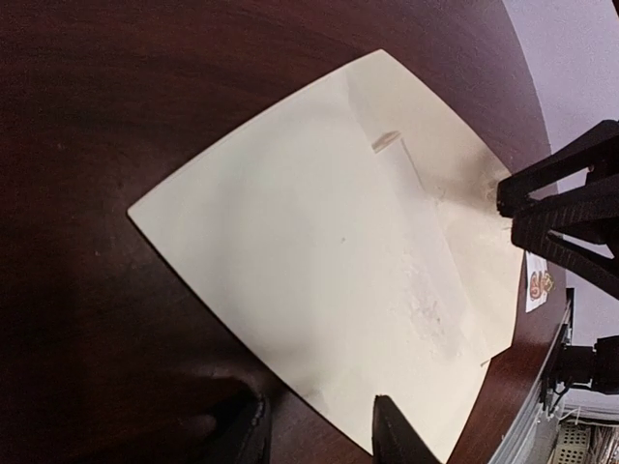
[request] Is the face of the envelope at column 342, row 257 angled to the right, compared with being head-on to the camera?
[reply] yes
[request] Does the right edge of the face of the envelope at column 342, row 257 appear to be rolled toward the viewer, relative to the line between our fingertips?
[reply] no
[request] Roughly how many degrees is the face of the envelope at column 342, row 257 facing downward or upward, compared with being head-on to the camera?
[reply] upward by 2°
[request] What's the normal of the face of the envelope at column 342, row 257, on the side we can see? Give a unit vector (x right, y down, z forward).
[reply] x=0.60, y=-0.09, z=-0.80
